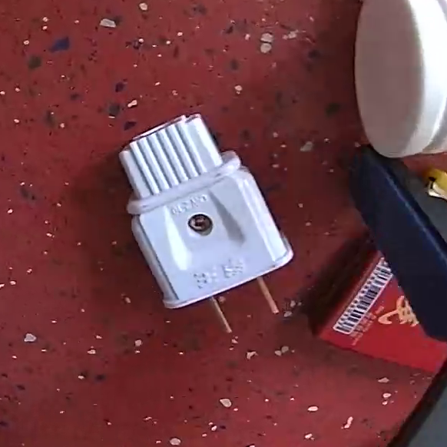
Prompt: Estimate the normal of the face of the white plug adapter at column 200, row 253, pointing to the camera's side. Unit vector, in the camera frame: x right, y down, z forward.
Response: [0.21, 0.28, -0.94]

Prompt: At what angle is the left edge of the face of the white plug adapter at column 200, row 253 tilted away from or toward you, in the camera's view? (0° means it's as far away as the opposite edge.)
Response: toward by 10 degrees

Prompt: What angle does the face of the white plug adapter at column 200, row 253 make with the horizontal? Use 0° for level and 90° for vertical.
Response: 9 degrees

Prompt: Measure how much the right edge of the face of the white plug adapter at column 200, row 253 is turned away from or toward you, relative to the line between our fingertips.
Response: away by 3 degrees

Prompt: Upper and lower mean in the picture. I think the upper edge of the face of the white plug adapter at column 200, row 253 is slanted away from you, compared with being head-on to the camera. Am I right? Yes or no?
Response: no

